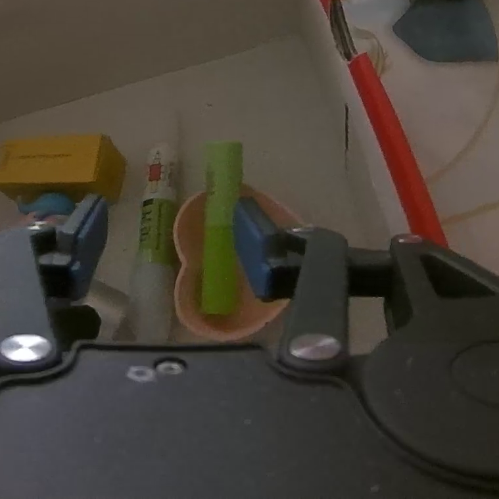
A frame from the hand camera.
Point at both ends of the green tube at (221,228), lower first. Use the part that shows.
(216,314) and (224,142)

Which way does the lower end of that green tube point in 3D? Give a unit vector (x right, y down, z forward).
[-0.03, 1.00, -0.02]

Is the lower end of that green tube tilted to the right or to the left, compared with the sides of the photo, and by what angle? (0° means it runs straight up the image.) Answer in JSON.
{"direction": "left", "degrees": 3}

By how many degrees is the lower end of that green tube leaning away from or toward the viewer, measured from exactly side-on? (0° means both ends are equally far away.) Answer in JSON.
{"direction": "toward", "degrees": 3}

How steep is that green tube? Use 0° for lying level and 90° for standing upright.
16 degrees.

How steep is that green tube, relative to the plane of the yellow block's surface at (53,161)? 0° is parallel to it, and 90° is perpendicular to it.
15 degrees.

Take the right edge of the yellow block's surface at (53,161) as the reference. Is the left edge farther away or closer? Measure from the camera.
Farther away.

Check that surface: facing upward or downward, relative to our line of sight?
Up.

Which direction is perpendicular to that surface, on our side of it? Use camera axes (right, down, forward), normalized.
[-0.17, -0.27, -0.95]

